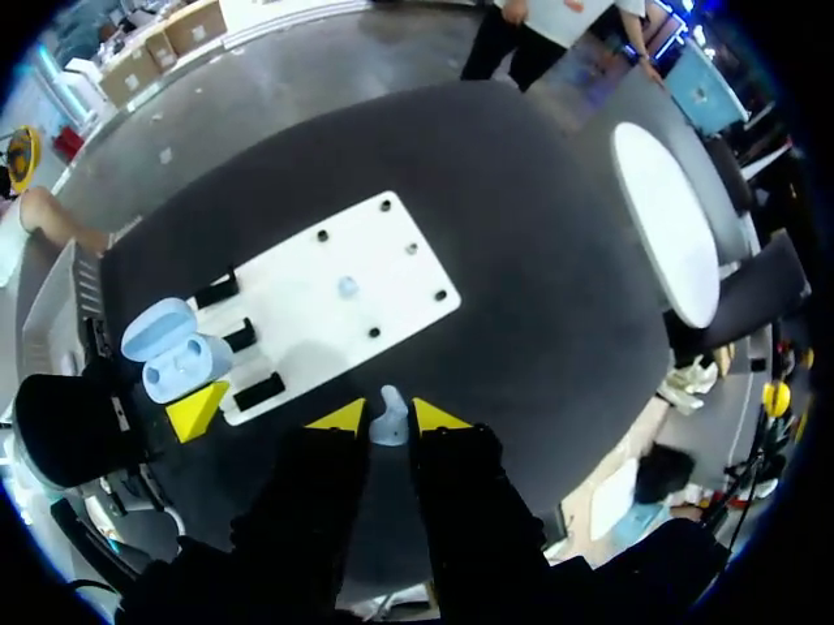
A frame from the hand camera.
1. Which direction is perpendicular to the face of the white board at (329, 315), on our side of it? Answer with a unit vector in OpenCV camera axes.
x=0.16, y=-0.15, z=-0.98
